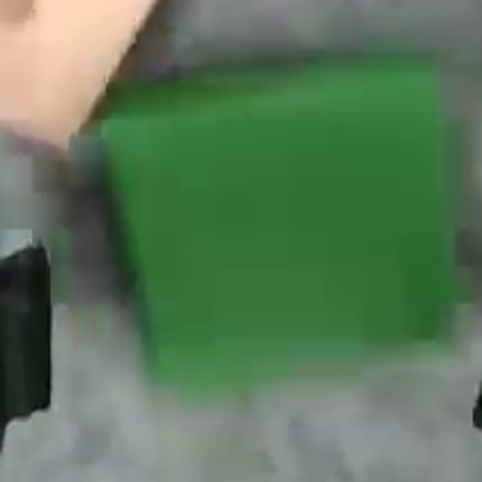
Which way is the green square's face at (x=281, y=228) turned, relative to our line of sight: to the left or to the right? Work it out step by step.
Normal (right, down, forward): (0.11, 0.51, -0.85)
Result: Right

